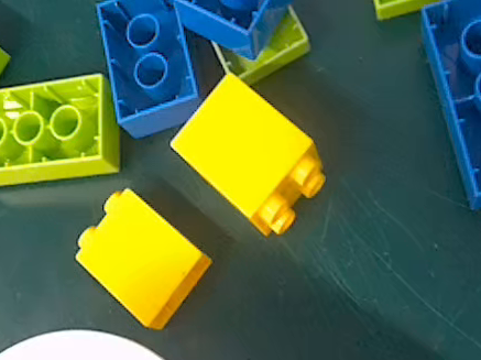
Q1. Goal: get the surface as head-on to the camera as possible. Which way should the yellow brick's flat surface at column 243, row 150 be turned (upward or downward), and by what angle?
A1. Turn it 13° down

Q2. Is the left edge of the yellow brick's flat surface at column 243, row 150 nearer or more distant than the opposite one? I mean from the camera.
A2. More distant

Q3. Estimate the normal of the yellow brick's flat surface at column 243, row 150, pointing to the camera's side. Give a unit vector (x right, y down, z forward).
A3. (-0.25, -0.18, -0.95)

